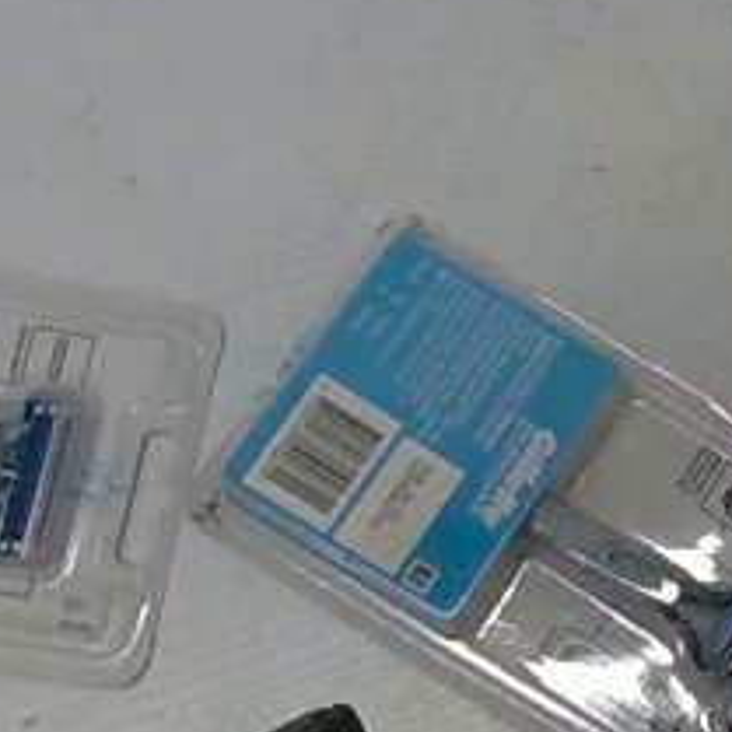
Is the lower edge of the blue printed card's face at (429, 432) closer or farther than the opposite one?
closer
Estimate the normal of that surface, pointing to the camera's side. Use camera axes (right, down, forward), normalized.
x=-0.16, y=-0.30, z=-0.94
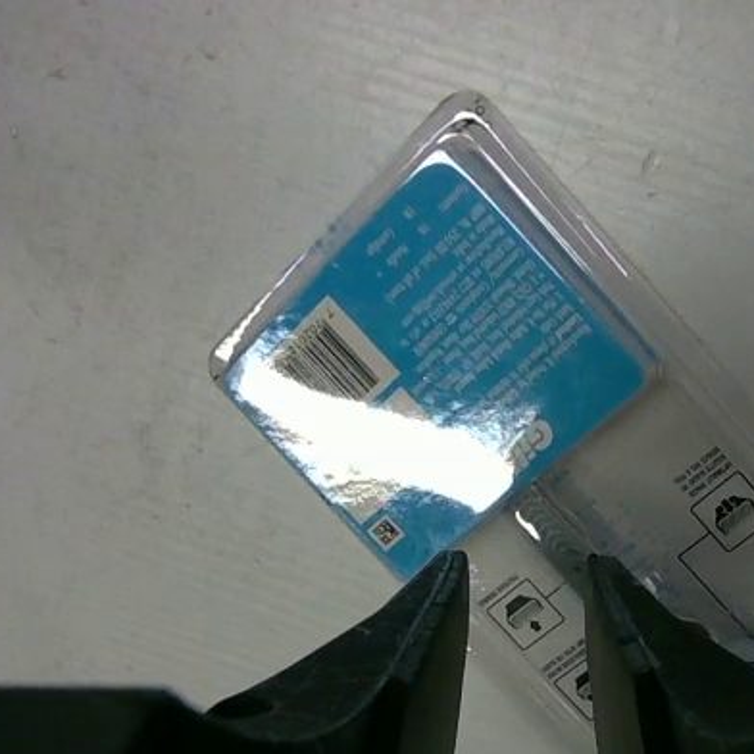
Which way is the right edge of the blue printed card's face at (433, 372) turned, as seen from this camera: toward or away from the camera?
toward the camera
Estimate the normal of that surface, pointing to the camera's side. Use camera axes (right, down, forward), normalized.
x=-0.33, y=0.13, z=-0.93
